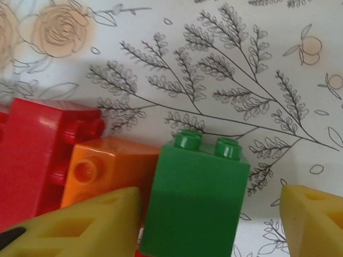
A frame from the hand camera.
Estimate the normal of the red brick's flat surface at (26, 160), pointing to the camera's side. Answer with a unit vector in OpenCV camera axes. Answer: [-0.18, 0.07, -0.98]
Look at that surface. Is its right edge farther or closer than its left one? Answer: Closer
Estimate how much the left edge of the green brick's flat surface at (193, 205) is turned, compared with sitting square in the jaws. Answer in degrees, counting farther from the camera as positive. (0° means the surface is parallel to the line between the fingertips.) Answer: 1
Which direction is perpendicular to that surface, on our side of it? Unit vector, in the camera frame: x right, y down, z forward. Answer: [-0.17, 0.05, -0.98]
